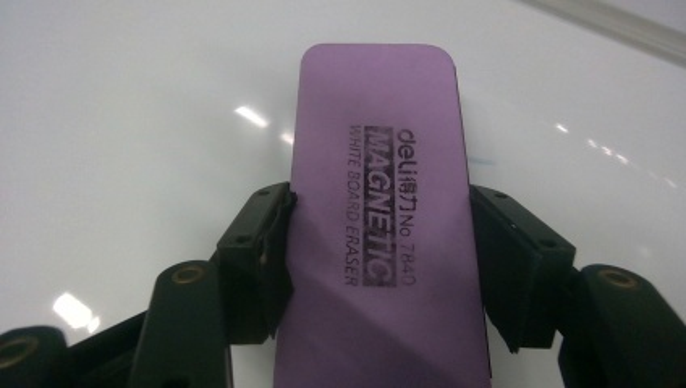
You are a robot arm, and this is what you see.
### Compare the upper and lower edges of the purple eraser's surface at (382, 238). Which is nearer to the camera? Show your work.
Normal (right, down, forward): [-0.04, -0.31, -0.95]
Result: lower

